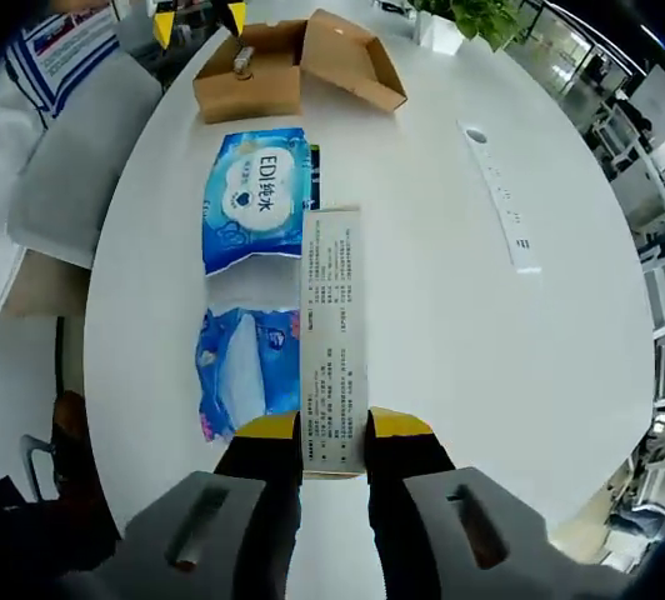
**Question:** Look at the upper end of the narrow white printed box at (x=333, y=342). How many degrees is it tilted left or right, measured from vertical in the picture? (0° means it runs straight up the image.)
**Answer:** Left by 2°

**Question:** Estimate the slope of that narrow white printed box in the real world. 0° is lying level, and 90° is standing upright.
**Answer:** 1°

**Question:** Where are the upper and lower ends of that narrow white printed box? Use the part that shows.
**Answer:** (x=329, y=209) and (x=337, y=474)

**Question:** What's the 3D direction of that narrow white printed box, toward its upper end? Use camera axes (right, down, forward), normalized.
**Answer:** [-0.03, -0.97, 0.23]

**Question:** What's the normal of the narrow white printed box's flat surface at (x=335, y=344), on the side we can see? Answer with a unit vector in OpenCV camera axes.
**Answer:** [-0.05, -0.23, -0.97]

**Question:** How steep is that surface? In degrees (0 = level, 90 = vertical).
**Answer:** 6°

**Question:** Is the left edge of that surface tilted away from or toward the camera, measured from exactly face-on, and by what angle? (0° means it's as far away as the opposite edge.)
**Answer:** Away from the camera by 2°

